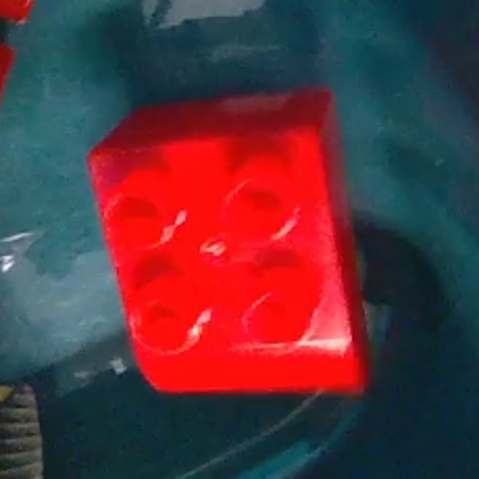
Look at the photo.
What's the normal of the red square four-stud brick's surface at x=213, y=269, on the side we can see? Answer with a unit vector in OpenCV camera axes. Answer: [-0.01, 0.32, -0.95]
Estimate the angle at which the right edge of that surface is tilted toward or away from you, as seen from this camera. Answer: 2° toward
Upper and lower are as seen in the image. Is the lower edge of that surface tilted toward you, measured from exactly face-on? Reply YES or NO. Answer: NO
